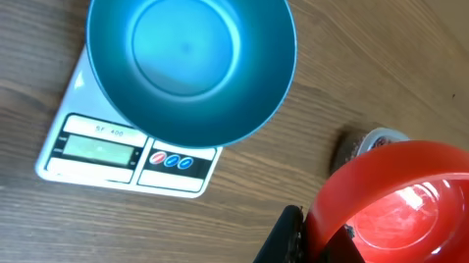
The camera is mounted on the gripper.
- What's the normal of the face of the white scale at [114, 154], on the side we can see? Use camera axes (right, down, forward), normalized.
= x=0.40, y=0.30, z=-0.87
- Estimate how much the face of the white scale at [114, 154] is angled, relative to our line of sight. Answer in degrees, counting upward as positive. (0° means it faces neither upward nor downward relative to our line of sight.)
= -21
